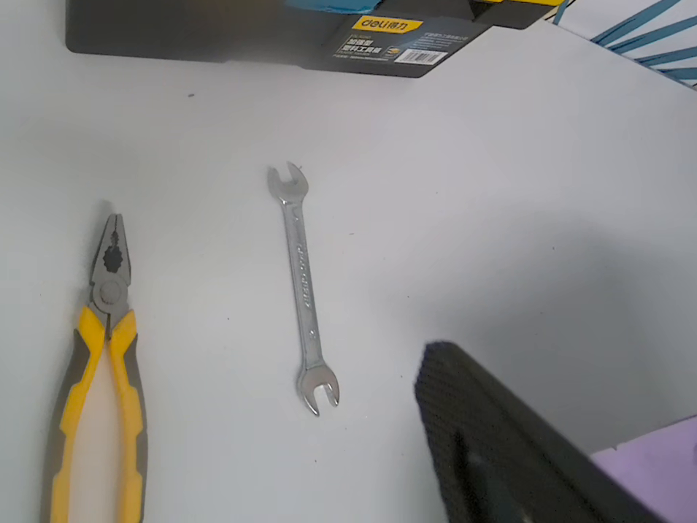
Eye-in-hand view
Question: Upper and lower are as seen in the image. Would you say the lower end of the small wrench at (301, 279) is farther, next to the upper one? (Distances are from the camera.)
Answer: nope

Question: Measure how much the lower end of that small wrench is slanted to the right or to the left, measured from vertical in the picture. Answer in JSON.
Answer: {"direction": "right", "degrees": 8}

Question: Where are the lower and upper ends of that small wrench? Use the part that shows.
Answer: (320, 415) and (285, 162)

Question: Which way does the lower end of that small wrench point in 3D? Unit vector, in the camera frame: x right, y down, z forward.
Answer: [0.15, 0.97, -0.18]

